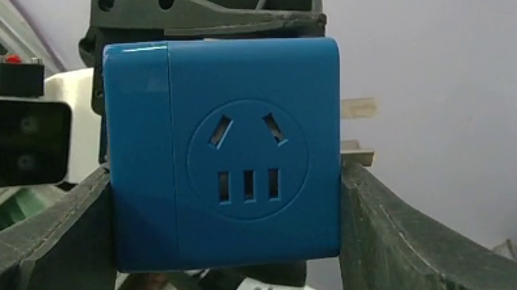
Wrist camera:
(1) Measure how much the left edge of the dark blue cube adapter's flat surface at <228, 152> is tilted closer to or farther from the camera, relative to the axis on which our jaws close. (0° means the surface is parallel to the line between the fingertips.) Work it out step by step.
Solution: Normal (right, down, forward): (0.11, 0.12, -0.99)
Line between the fingertips: (1.00, -0.02, -0.02)
Result: Closer by 7°
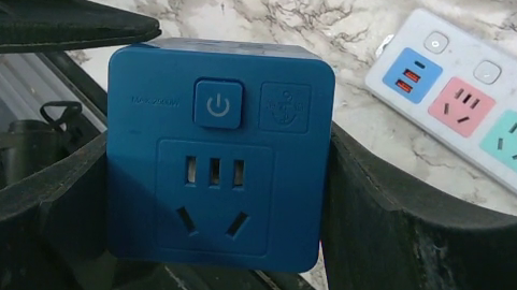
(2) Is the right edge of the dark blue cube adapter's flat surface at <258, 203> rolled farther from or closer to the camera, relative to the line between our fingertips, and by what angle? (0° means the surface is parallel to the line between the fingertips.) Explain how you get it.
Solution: Normal (right, down, forward): (0.01, 0.23, -0.97)
Line between the fingertips: (1.00, -0.02, 0.02)
Result: Closer by 1°
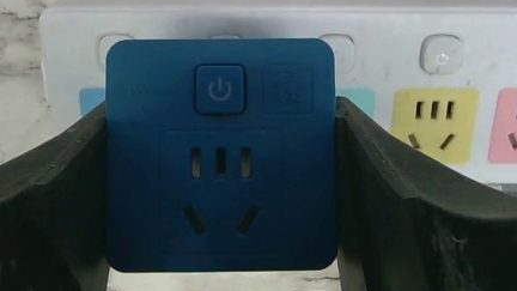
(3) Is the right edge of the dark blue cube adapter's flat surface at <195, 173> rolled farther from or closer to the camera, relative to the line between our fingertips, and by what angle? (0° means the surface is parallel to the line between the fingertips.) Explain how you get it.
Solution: Normal (right, down, forward): (0.07, 0.14, -0.99)
Line between the fingertips: (1.00, -0.01, 0.00)
Result: Farther by 4°
